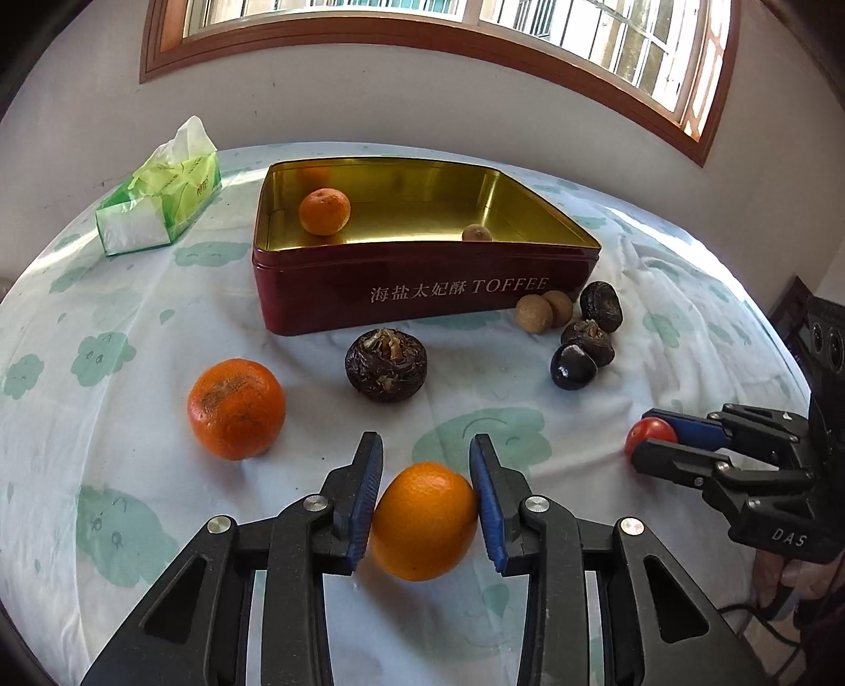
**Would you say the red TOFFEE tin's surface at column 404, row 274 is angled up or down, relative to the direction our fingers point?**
Down.

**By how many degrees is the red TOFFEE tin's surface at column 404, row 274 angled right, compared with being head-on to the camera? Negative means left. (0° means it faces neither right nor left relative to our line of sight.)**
21

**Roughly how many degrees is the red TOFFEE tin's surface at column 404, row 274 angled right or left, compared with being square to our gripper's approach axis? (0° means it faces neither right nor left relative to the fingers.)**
Right by 24 deg.

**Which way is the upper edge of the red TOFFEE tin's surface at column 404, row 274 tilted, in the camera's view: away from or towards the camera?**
Towards.

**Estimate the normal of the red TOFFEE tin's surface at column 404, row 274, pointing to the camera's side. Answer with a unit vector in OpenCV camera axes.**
(0.35, 0.67, -0.65)

